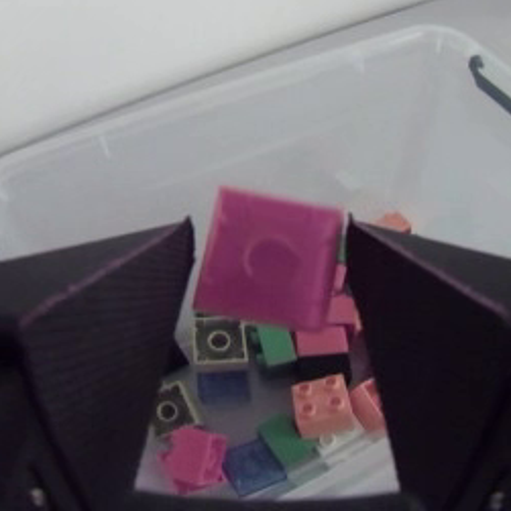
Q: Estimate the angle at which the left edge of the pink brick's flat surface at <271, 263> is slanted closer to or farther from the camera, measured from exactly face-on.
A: 2° farther
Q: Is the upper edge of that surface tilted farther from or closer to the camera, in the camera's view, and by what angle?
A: 6° closer
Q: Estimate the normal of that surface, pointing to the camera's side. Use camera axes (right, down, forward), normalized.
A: [-0.07, 0.09, -0.99]
